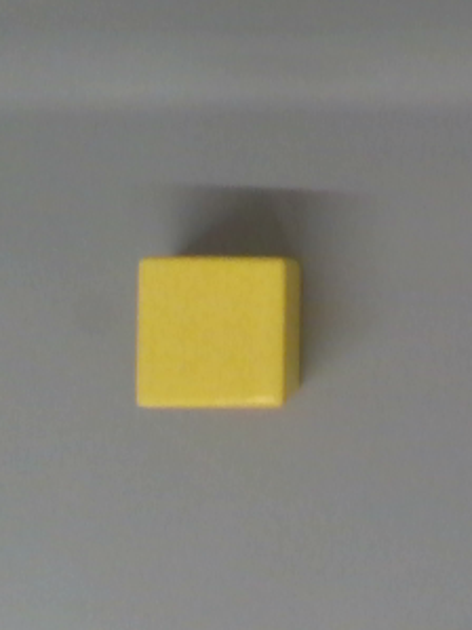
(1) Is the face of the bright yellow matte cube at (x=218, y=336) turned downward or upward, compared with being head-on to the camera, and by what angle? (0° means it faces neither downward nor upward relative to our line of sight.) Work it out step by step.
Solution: Normal (right, down, forward): [-0.13, 0.00, -0.99]
Result: 1 deg down.
